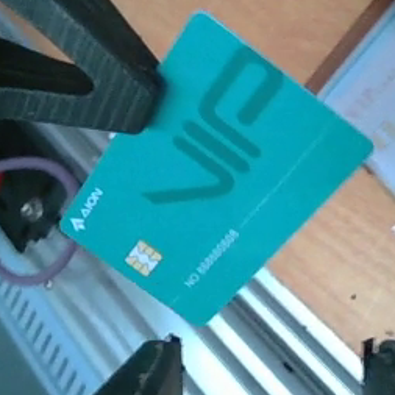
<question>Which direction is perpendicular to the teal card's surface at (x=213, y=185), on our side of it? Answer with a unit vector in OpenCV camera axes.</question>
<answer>(-0.31, 0.50, -0.81)</answer>
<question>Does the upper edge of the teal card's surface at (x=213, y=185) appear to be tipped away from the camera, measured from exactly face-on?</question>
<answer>nope</answer>
